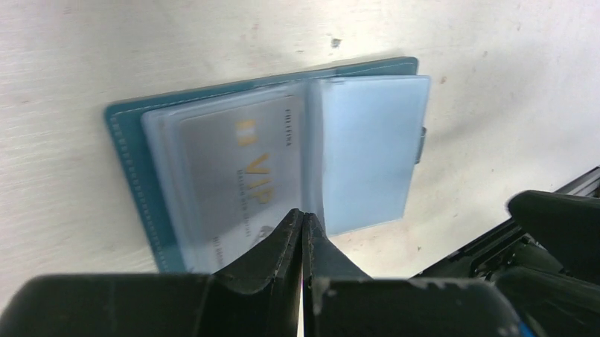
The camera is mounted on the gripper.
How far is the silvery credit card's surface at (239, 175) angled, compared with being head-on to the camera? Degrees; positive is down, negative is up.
25
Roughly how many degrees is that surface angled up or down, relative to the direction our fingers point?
up by 21 degrees
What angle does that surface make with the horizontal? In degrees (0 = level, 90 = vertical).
1 degree
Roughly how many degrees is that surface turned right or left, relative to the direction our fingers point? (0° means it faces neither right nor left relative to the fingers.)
right by 35 degrees
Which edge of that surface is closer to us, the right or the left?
left
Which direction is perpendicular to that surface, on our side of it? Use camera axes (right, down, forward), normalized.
x=0.51, y=0.38, z=-0.77
